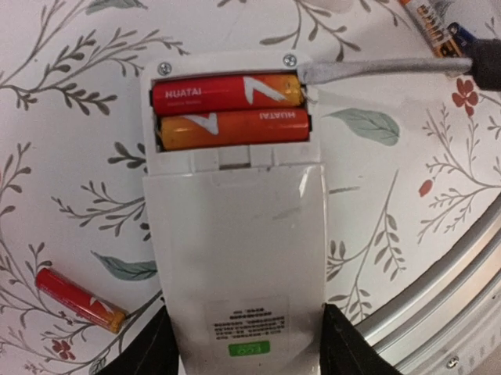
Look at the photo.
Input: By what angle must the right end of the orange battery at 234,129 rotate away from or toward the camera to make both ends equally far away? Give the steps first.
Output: Ends: right 309,124; left 160,136
Axis, left to right (right, down, forward): [0.99, -0.10, 0.08]
Result: Turn it toward the camera by 3 degrees
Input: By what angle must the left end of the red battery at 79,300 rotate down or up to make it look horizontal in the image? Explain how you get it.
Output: Ends: left 37,274; right 122,323
Result: Turn it down by 30 degrees
